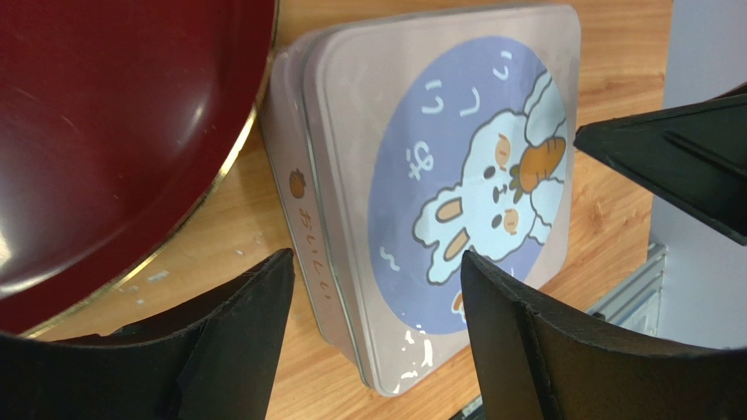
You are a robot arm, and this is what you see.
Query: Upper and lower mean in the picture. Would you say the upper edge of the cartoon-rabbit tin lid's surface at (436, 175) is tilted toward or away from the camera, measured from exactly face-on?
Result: toward
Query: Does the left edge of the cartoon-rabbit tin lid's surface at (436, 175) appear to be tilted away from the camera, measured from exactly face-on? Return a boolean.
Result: false
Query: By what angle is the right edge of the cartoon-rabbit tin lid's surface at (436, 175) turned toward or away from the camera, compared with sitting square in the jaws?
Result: away by 35°
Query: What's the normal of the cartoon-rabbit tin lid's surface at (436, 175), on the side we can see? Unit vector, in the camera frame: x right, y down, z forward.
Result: (0.55, 0.19, -0.81)
